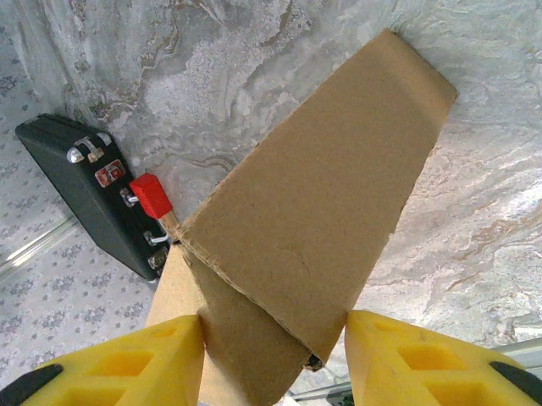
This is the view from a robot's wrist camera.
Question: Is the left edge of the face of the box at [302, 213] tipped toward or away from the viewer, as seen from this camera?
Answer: Toward the viewer

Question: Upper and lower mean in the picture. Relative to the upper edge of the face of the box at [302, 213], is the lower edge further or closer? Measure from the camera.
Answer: Closer

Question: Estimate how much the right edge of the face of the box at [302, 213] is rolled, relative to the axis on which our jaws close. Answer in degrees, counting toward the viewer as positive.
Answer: -25

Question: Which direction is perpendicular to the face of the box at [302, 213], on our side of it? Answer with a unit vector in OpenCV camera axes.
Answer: x=0.41, y=-0.33, z=-0.85

